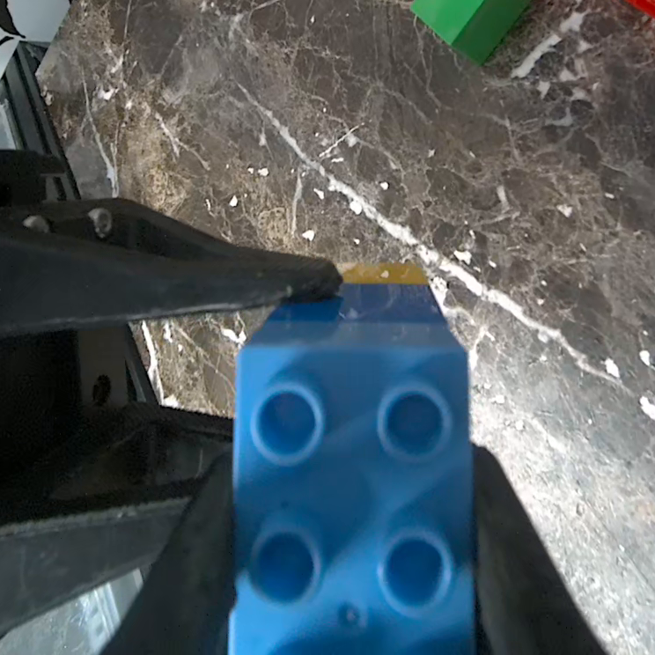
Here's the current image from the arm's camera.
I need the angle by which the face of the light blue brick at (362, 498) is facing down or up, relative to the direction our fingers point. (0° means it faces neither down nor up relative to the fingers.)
36° up

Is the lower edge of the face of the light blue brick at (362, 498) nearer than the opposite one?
no

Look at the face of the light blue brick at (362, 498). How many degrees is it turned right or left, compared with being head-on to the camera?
0°

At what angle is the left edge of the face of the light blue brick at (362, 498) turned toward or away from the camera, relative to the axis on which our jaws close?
1° away from the camera

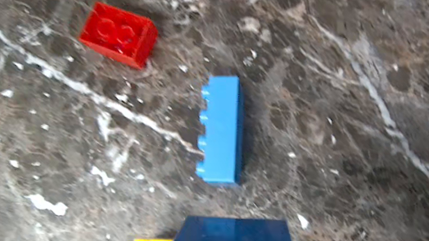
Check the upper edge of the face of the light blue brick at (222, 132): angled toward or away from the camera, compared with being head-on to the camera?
away from the camera

